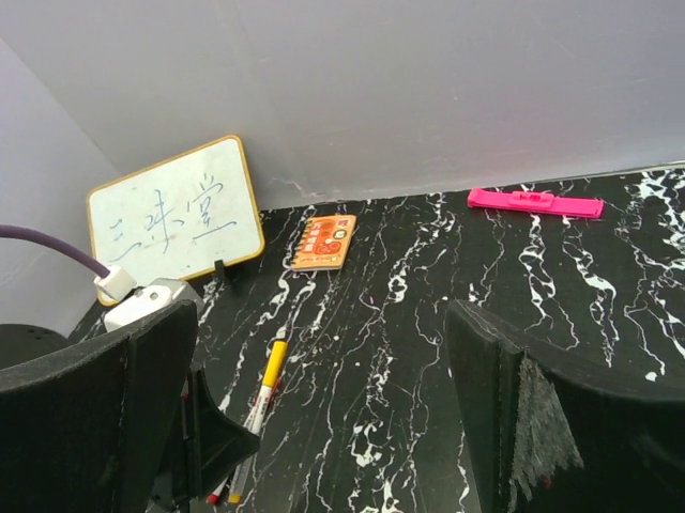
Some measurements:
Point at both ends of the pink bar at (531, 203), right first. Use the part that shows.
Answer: (602, 209) and (468, 197)
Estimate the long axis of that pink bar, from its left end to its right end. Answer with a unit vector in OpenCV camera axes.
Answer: x=0.82, y=0.16, z=-0.54
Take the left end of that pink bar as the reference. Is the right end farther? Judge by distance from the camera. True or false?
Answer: false
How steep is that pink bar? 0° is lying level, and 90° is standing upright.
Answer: 2 degrees
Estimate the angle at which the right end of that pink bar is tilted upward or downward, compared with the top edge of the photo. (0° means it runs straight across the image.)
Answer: 5 degrees downward
